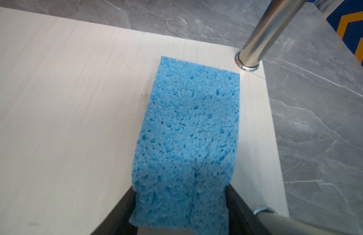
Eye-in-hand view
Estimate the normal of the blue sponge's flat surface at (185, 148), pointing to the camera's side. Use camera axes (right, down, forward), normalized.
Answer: x=0.09, y=-0.36, z=-0.93
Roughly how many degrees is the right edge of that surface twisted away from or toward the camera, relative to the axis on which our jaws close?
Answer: 6° away from the camera
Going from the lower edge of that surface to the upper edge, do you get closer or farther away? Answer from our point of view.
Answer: Farther away
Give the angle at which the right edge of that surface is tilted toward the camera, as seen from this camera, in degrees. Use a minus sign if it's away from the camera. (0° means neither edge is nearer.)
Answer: -7
